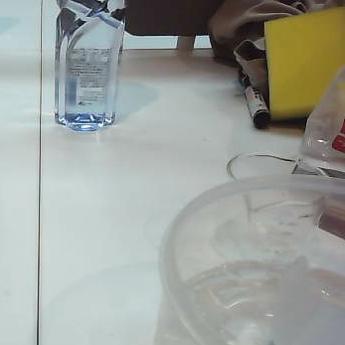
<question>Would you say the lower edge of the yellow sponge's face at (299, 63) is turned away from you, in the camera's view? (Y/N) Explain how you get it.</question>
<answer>Normal (right, down, forward): x=-0.22, y=-0.30, z=-0.93
Result: N</answer>
